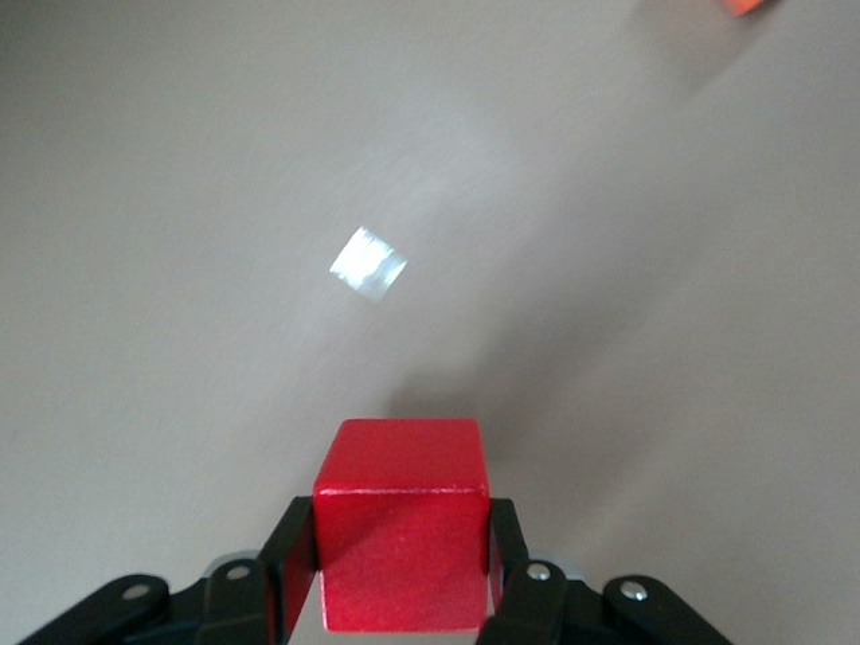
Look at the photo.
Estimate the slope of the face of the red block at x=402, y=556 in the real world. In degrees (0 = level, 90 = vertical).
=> 7°
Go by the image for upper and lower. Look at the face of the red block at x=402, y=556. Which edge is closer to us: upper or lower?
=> The upper edge
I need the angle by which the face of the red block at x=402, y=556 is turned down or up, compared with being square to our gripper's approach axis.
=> 6° down
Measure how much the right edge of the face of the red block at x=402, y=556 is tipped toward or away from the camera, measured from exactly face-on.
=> 4° toward the camera
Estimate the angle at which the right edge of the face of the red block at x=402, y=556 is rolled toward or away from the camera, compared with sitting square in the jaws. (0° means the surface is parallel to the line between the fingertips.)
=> 0°
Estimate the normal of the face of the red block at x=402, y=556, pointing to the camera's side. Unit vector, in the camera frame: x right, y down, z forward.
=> x=-0.01, y=0.19, z=-0.98
